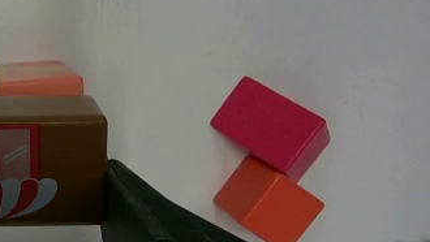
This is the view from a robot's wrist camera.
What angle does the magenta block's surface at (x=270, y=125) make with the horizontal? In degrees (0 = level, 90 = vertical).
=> 45°
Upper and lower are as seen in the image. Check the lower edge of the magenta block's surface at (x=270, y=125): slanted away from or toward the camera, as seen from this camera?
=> Toward
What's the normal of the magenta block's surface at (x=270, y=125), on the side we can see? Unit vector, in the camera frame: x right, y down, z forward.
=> [-0.22, -0.24, -0.95]
